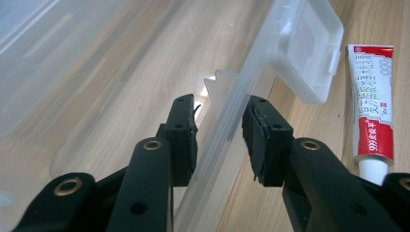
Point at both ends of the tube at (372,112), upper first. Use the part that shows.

(369,40) and (376,184)

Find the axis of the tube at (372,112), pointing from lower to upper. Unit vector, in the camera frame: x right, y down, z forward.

(0.34, -0.81, 0.47)

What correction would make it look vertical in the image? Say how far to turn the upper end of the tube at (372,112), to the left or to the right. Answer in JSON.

{"turn": "right", "degrees": 2}

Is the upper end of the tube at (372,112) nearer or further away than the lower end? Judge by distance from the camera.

Further away

